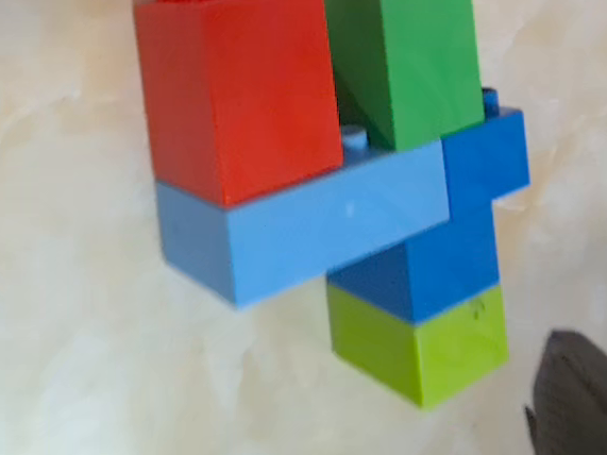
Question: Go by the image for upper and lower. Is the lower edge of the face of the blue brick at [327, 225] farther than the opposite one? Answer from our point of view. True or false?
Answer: True.

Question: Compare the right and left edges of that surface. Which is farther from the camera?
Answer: Right.

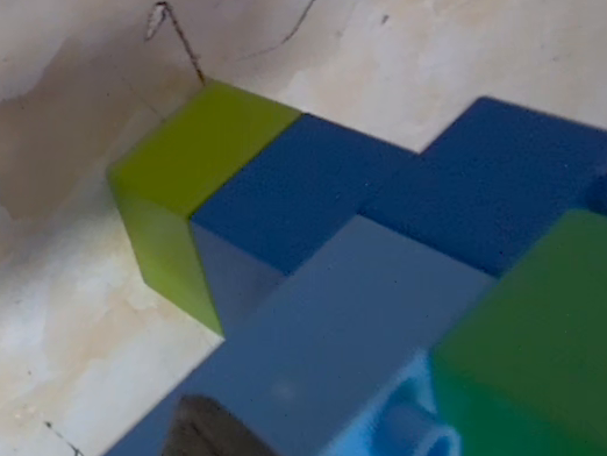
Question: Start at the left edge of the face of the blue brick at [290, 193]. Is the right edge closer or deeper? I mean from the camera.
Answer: Closer.

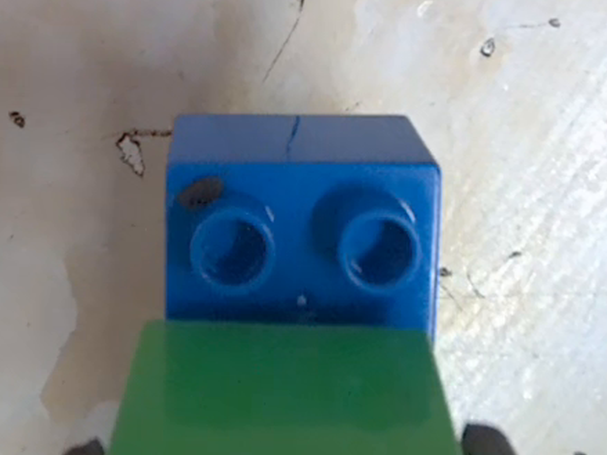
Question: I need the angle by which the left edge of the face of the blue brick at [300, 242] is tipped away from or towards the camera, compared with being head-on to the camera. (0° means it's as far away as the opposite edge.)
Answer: 0 deg.

